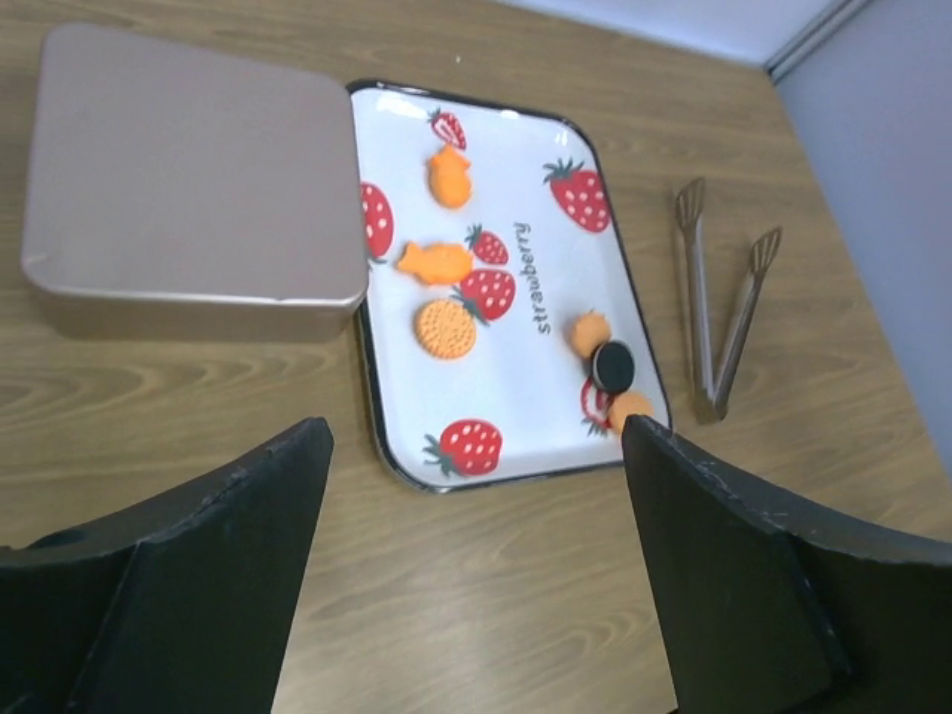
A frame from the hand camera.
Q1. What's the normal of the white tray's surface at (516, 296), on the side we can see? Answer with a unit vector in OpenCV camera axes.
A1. [0.43, -0.33, -0.84]

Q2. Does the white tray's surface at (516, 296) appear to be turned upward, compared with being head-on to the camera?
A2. Yes

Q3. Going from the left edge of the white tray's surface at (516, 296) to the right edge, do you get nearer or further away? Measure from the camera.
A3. Further away

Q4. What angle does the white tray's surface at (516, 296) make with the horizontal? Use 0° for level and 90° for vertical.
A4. 0°

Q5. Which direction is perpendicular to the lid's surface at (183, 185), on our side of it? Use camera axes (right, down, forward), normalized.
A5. [0.41, -0.33, -0.85]

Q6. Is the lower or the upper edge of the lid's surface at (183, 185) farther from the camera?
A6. The upper edge

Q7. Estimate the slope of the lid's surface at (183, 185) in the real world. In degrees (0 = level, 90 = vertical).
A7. 2°

